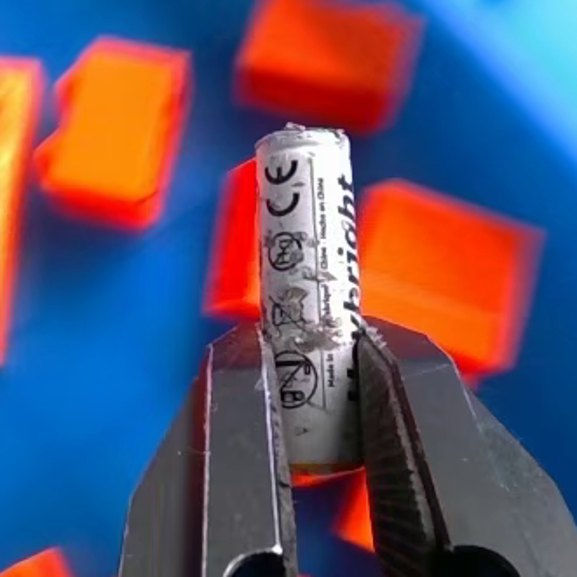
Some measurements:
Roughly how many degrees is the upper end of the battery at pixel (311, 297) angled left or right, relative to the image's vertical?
2 degrees left

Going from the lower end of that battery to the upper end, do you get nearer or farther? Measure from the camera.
farther

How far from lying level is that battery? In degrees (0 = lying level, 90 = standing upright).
4 degrees

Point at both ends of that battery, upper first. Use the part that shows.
(305, 123) and (316, 472)

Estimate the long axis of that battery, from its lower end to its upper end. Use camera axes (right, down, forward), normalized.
[-0.02, -0.95, 0.30]

